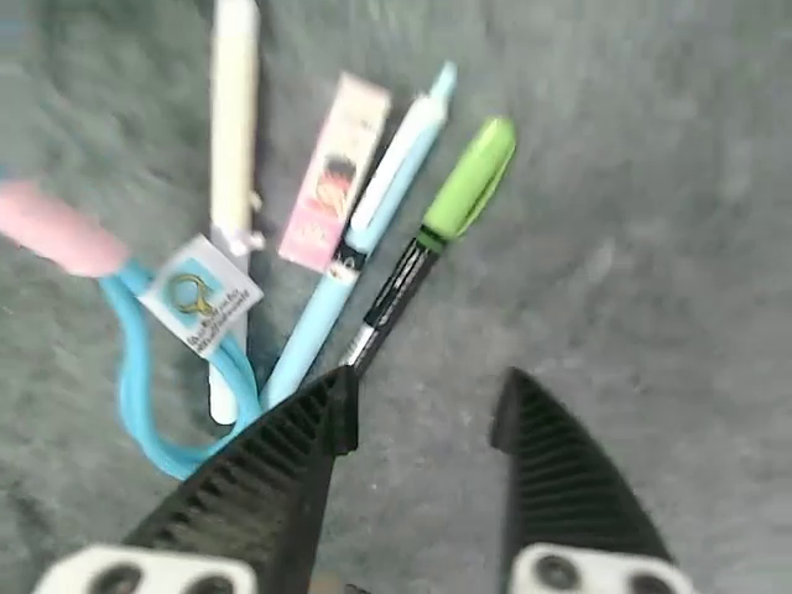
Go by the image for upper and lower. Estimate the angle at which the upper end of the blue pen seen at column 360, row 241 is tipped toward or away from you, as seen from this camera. Toward by 5 degrees
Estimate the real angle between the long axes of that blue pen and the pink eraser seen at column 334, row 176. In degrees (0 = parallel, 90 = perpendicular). 6 degrees
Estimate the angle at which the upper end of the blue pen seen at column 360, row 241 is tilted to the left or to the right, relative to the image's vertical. Right by 28 degrees
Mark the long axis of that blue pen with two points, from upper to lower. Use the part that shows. column 453, row 65 and column 269, row 411
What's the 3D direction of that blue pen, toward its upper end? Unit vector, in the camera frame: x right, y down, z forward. (0.48, -0.87, -0.14)
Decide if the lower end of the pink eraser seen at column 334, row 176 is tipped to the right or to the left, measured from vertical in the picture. Left
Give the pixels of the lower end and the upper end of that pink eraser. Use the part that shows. column 300, row 264 and column 369, row 82
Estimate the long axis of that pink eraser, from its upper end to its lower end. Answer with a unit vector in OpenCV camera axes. (-0.38, 0.91, 0.17)
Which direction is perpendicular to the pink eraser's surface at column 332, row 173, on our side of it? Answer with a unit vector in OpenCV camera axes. (0.04, 0.20, -0.98)
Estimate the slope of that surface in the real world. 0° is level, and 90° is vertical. 2 degrees
